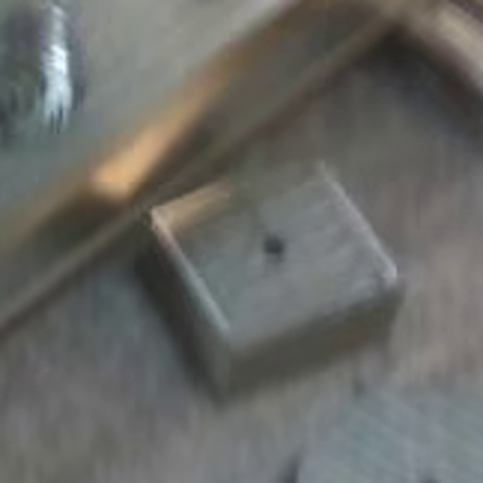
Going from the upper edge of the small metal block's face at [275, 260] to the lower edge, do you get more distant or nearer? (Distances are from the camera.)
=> Nearer.
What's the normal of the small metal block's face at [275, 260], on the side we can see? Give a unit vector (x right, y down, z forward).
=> x=0.02, y=-0.50, z=-0.87
